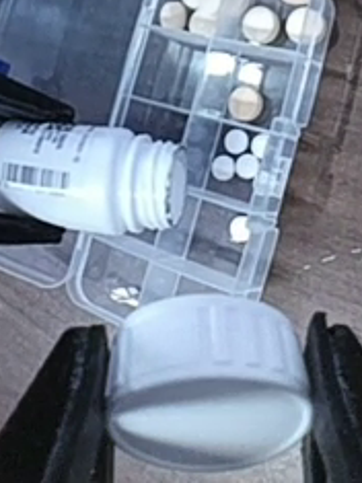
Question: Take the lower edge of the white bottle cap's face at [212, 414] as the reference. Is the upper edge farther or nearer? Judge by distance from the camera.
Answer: nearer

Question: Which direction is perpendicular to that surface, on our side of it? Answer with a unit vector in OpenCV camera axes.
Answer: (0.01, 0.65, -0.76)

